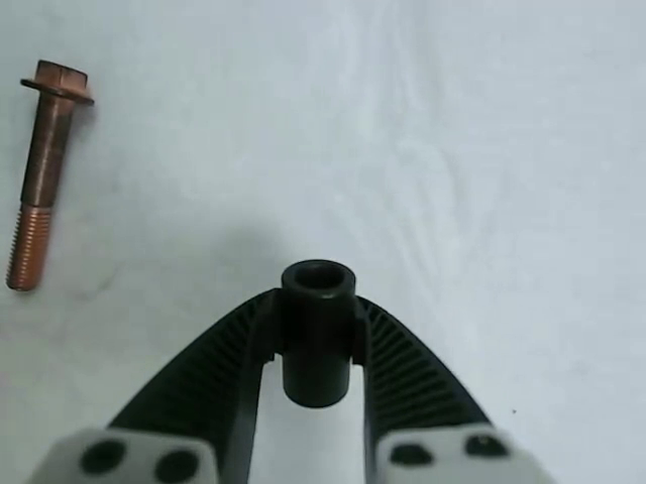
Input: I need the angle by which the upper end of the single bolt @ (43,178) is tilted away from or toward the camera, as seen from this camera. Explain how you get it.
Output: Ends: upper (65,65); lower (22,291)
Axis, lower to upper (right, down, forward): (0.28, -0.95, -0.16)
Result: 10 degrees toward the camera
